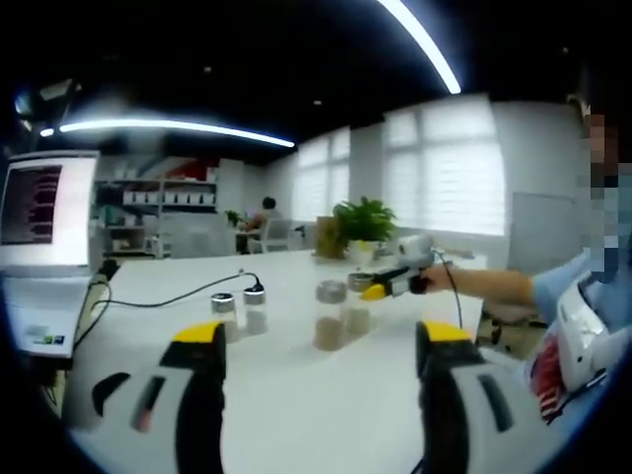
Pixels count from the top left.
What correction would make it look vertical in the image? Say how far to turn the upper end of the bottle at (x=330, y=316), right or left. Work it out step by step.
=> Ends: upper (x=331, y=280); lower (x=329, y=350)
Result: Turn it left by 2 degrees
